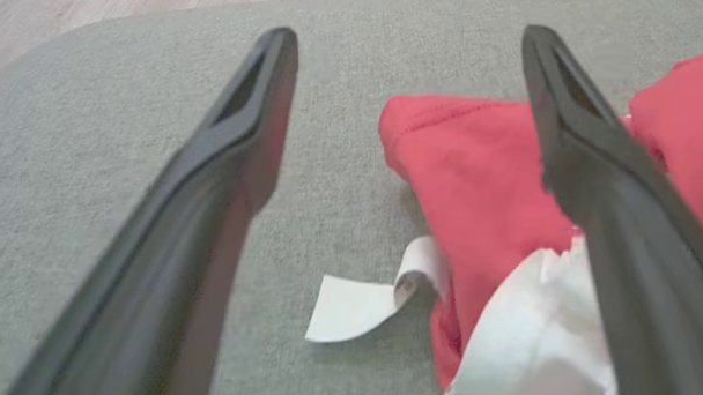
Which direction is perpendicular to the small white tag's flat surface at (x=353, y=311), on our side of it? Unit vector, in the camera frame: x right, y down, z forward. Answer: x=-0.16, y=-0.65, z=-0.74
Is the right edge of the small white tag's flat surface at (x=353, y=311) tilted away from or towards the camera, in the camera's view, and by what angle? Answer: Towards by 11 degrees
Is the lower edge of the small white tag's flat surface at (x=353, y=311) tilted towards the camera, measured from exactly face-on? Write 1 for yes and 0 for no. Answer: 1
